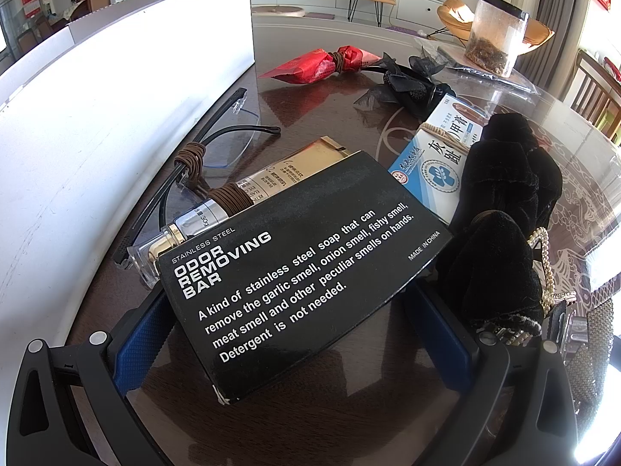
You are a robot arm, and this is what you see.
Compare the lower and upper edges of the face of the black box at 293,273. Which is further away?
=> upper
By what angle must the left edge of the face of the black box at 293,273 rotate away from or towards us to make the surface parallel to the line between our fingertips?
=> turn it towards us by 1°
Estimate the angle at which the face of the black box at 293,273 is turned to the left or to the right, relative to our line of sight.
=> 0°
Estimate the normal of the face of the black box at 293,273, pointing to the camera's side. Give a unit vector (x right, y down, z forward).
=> [0.05, -0.49, -0.87]
